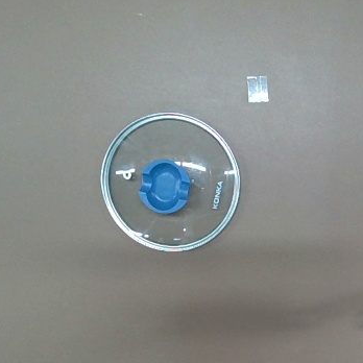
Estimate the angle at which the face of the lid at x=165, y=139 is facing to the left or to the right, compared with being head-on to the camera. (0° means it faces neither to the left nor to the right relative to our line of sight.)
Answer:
10° left.
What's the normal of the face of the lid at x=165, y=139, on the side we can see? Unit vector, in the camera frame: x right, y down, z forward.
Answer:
[-0.13, 0.03, -0.99]
